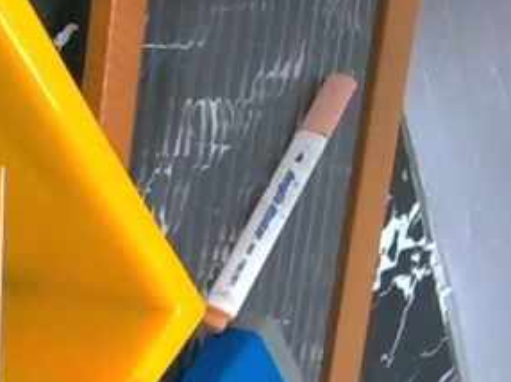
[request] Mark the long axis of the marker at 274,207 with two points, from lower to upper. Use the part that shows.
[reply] 210,327 and 343,74
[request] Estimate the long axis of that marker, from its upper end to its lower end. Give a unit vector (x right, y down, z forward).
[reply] (-0.39, 0.77, -0.49)
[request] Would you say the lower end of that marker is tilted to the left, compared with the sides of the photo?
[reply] Yes
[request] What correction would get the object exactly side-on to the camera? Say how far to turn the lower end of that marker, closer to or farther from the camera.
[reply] Turn it 30° farther from the camera
